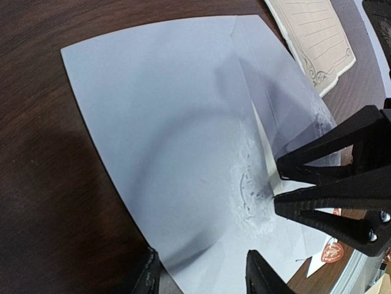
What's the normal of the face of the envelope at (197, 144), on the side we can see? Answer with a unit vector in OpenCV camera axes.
[0.46, -0.01, -0.89]
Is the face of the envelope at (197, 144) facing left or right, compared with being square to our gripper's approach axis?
right
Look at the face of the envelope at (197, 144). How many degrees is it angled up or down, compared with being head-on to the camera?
up by 1 deg
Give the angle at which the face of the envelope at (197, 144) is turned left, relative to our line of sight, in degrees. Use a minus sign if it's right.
-28
